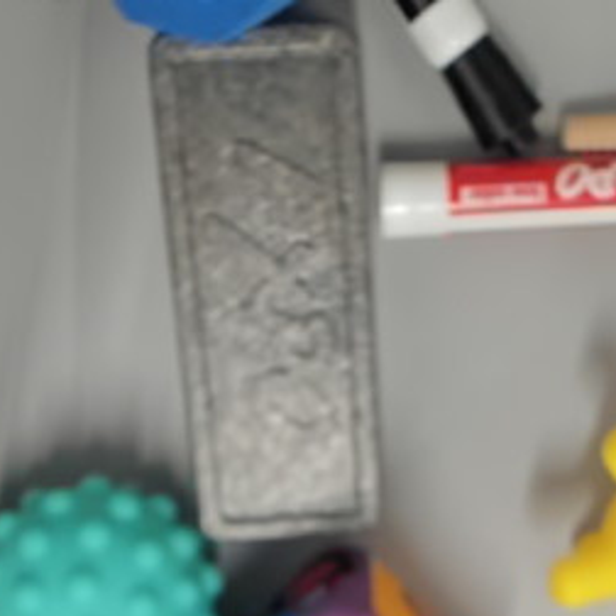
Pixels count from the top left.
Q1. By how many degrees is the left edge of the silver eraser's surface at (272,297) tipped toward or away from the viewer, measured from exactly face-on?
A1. toward by 2 degrees

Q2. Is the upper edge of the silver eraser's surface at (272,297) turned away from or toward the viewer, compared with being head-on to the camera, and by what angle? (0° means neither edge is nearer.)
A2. toward by 6 degrees

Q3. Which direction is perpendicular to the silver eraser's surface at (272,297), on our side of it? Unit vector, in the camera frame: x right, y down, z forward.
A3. (0.07, 0.12, -0.99)

